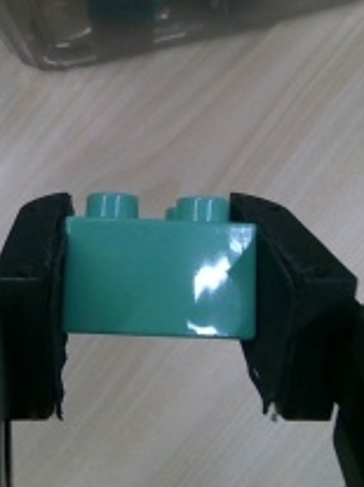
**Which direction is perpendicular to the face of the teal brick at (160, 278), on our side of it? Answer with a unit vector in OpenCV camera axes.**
(0.11, -0.07, -0.99)

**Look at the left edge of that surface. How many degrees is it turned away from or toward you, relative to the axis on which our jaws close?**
Away from me by 2 degrees.

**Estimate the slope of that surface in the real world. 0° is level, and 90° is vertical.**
6 degrees.

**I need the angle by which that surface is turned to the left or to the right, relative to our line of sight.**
To the right by 4 degrees.

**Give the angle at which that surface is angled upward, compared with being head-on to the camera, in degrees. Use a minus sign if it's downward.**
0

